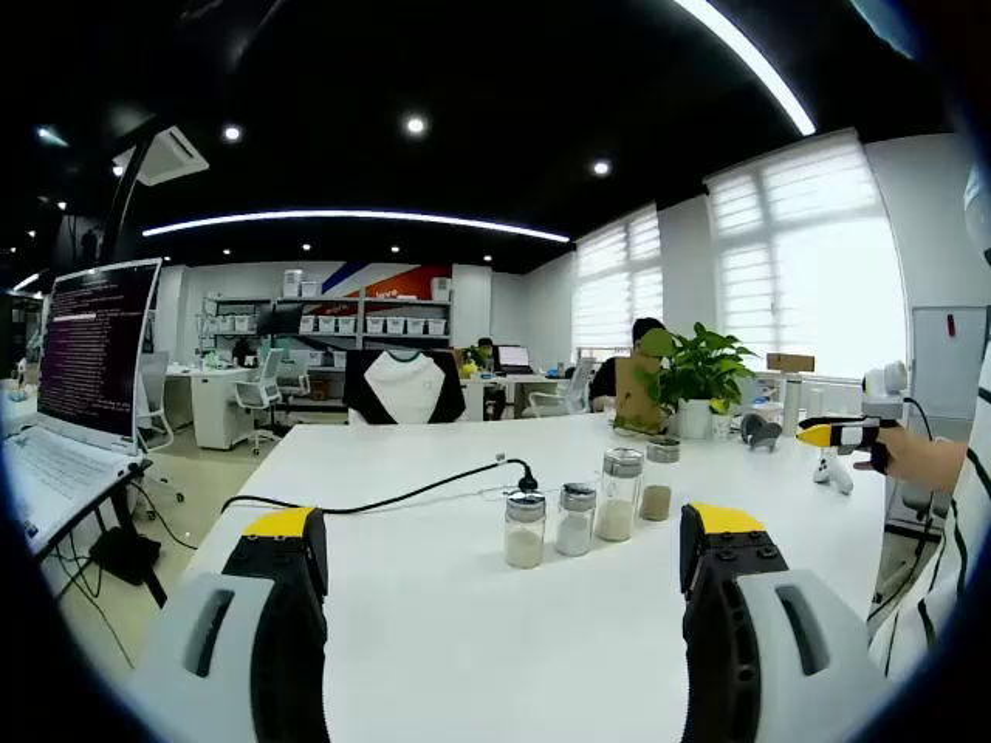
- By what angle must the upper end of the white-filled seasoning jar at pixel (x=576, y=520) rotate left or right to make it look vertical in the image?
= Turn it left by 6 degrees
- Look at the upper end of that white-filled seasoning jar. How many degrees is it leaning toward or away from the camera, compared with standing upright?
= Away by 1 degree
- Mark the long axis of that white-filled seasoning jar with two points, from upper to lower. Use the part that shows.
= (x=579, y=485) and (x=572, y=555)
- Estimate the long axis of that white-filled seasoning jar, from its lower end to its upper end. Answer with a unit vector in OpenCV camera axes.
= (0.02, -1.00, -0.04)
